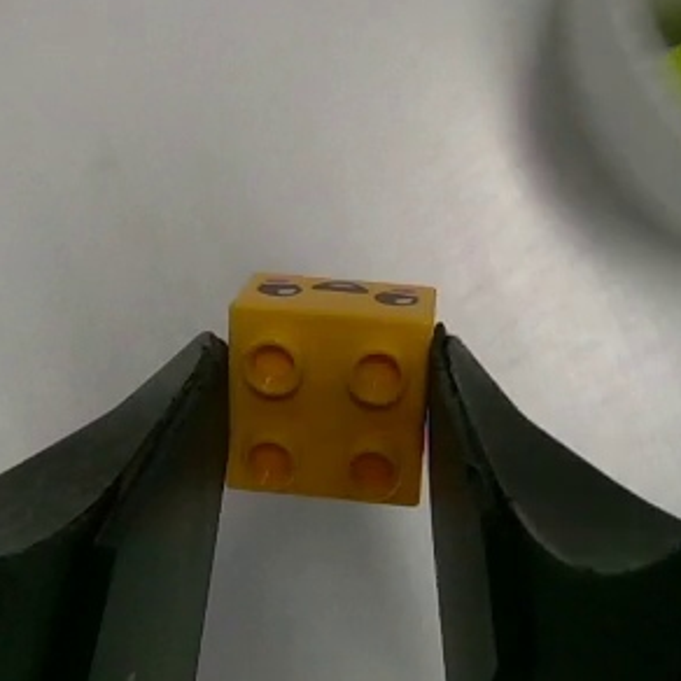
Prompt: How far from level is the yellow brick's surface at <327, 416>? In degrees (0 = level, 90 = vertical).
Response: 15°.

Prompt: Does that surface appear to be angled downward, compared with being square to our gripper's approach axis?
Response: No.

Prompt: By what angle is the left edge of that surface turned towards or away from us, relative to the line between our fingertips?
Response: 4° away from us.

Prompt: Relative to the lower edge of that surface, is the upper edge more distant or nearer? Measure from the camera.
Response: Nearer.

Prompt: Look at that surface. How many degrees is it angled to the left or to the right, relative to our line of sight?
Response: 7° to the left.

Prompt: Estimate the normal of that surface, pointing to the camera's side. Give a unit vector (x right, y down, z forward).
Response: (-0.10, 0.26, -0.96)

